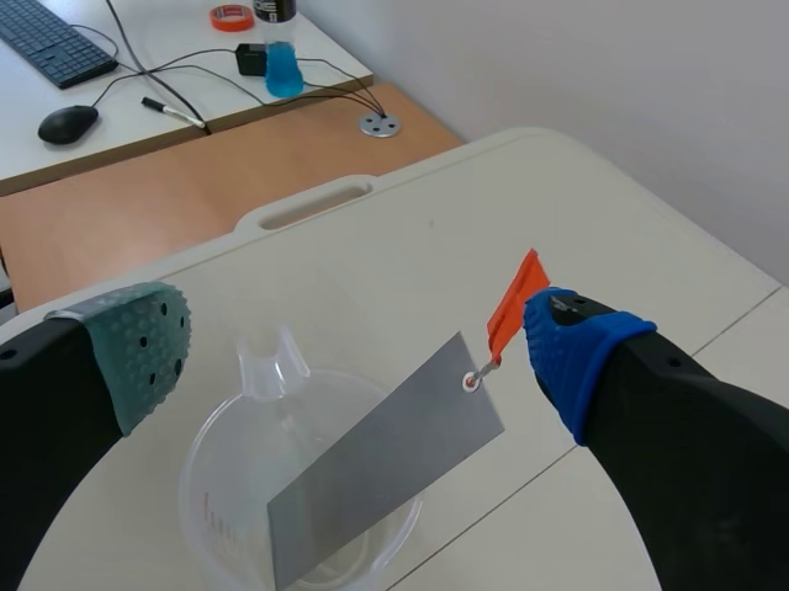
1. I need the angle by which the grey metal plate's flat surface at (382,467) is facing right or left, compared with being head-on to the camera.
left by 46°
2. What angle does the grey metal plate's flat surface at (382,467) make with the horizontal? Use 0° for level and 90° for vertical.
51°
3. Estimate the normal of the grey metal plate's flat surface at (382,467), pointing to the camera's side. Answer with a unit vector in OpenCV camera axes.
(-0.70, -0.20, -0.68)
